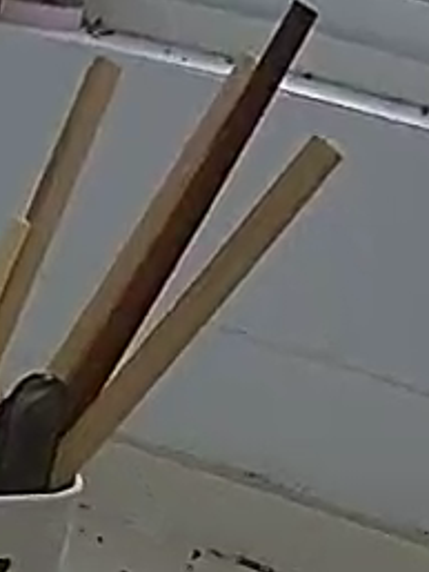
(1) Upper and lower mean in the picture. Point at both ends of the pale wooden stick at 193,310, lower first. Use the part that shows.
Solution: 53,475 and 330,144
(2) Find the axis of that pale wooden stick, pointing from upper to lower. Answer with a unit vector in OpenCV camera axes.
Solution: [-0.63, 0.74, 0.22]
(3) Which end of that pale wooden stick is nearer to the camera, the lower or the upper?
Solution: Upper
